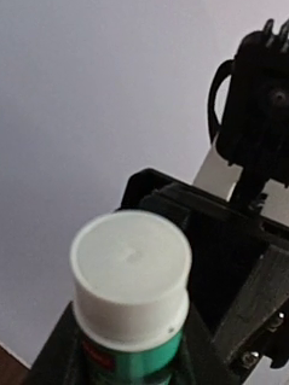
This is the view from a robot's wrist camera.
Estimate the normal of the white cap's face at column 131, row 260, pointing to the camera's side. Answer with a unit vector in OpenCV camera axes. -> x=0.02, y=-0.60, z=-0.80
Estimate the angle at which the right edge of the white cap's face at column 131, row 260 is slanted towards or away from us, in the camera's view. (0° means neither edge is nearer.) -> 0 degrees
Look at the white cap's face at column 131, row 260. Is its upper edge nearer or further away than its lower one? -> Further away
